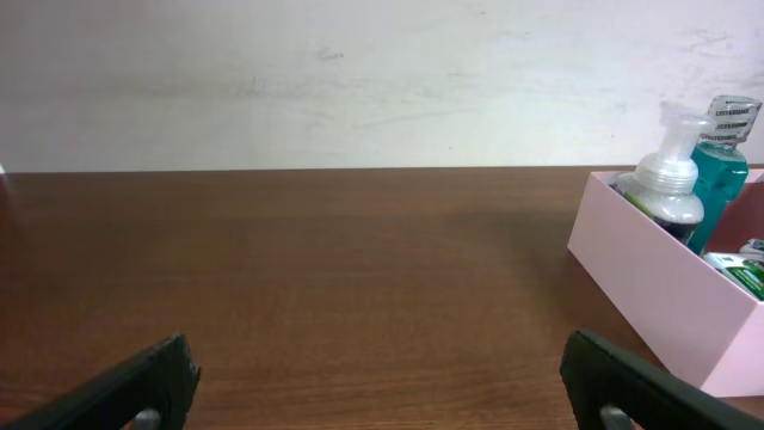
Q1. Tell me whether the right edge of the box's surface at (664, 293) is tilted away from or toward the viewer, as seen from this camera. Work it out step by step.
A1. Normal (right, down, forward): (-1.00, 0.05, -0.04)
Result: Toward the viewer.

